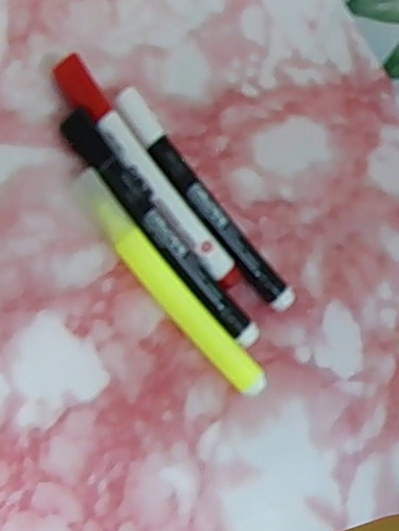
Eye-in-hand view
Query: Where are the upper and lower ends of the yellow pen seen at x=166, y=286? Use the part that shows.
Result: x=80, y=176 and x=261, y=391
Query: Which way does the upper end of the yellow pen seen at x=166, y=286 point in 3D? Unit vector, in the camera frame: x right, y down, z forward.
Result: [-0.67, -0.74, -0.09]
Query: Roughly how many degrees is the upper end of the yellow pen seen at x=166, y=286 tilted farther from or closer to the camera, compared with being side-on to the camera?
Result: 5° closer.
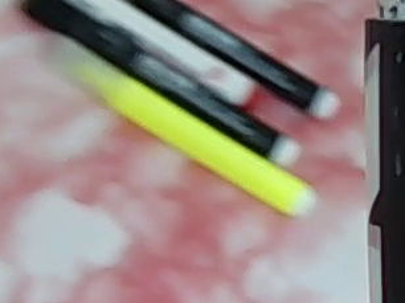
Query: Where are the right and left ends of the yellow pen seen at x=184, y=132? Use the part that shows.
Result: x=311, y=209 and x=62, y=52
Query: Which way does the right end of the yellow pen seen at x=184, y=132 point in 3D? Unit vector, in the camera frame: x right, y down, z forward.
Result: [0.85, 0.52, -0.05]
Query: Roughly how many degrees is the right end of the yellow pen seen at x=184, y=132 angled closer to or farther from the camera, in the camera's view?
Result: 5° closer.
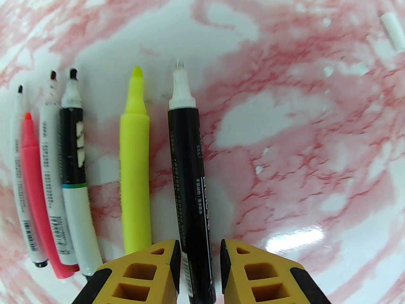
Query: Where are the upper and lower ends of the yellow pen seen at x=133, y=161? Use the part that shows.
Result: x=138, y=66 and x=138, y=254
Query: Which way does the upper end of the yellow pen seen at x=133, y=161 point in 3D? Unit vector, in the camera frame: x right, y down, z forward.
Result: [0.00, -1.00, 0.03]
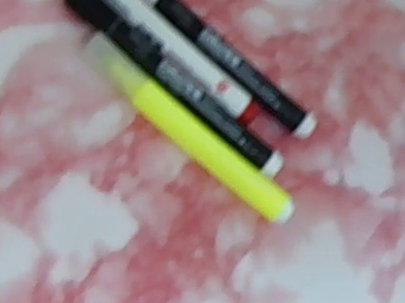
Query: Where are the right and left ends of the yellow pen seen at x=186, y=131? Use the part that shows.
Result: x=289, y=217 and x=89, y=41
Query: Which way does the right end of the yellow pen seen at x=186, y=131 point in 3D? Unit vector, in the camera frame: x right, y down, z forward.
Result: [0.78, 0.63, 0.06]
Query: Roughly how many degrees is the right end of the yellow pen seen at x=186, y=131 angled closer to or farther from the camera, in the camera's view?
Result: 1° farther.
